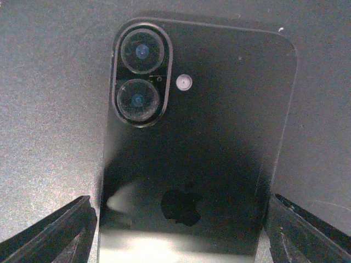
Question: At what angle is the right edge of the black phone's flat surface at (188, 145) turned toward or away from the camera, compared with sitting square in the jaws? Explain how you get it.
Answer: Normal (right, down, forward): x=-0.02, y=0.14, z=-0.99
Line between the fingertips: x=1.00, y=-0.01, z=-0.01
Result: 0°.

